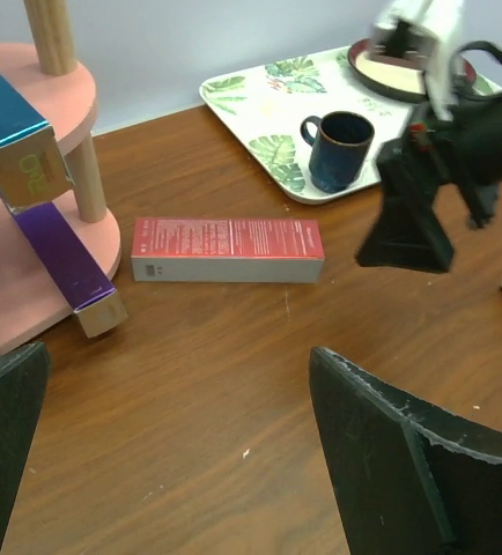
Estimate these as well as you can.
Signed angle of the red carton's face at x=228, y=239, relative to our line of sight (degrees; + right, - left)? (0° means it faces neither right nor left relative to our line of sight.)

5

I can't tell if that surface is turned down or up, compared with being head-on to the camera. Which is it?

up

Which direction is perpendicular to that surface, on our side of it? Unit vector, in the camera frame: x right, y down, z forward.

[0.10, -0.60, -0.79]

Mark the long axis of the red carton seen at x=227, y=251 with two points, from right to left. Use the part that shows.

x=324, y=252 and x=132, y=250

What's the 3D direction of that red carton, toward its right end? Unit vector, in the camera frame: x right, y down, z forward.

[0.99, 0.01, 0.12]

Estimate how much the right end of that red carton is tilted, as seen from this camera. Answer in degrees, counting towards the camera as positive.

-4

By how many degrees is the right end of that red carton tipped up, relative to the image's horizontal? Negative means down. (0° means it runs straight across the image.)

-1

